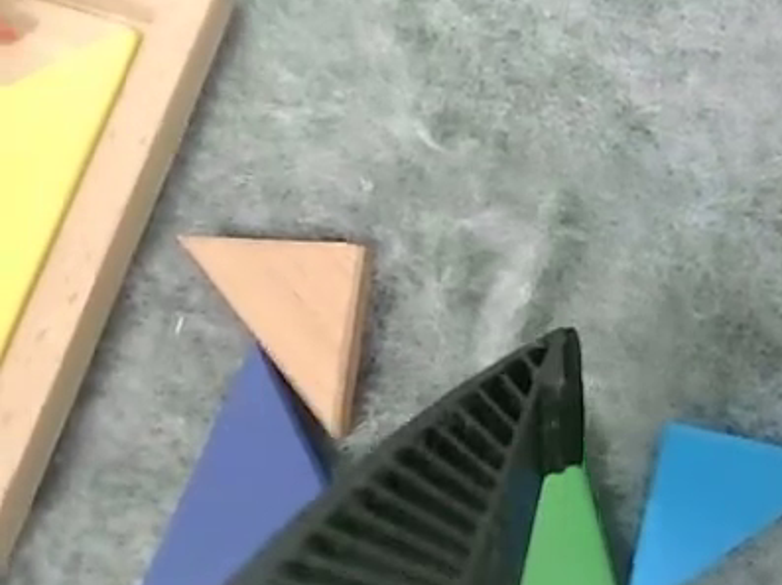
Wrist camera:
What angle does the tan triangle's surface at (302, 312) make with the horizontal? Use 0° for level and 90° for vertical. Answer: 3°.
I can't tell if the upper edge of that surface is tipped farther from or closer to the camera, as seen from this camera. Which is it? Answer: Farther from the camera.
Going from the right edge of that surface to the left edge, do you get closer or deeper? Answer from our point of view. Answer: Deeper.
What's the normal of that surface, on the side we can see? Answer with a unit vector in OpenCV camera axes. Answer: [-0.23, -0.18, -0.96]
